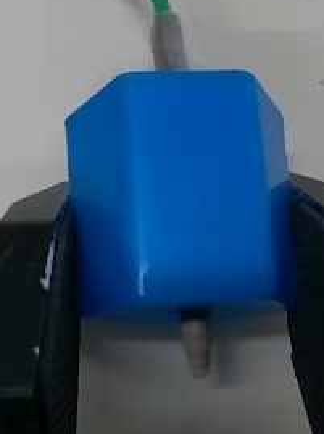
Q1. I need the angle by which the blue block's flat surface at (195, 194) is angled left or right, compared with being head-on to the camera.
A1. 13° right

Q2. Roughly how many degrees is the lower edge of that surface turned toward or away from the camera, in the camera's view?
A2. 13° toward

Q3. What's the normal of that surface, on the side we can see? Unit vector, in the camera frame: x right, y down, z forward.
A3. (0.17, -0.19, -0.97)

